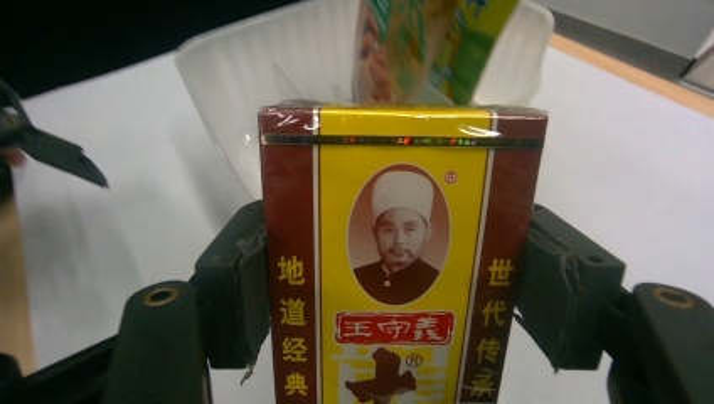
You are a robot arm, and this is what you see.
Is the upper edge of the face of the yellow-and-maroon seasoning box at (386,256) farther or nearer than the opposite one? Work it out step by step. Normal (right, down, forward): x=0.00, y=0.28, z=-0.96
Result: Nearer.
